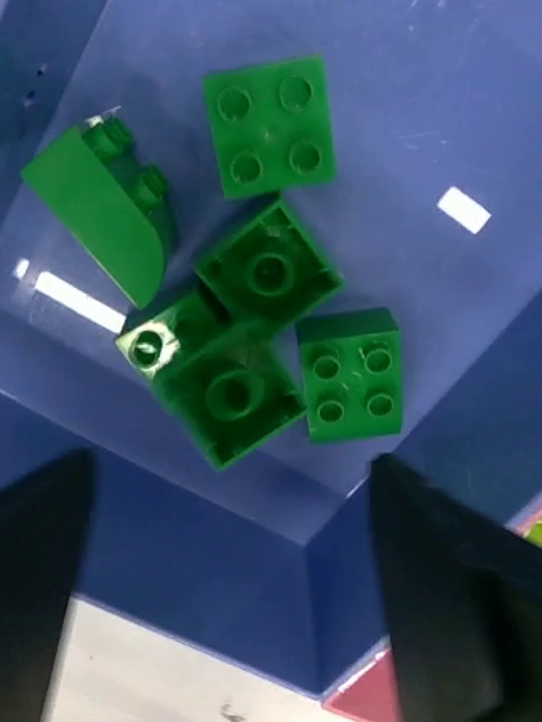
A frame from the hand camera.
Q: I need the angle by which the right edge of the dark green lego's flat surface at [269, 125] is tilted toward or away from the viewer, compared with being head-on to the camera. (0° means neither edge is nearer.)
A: 1° away from the viewer.
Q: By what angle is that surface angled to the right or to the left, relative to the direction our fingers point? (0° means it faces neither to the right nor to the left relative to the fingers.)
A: 1° to the left.
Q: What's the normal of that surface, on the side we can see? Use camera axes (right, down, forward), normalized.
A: x=0.01, y=0.38, z=-0.93
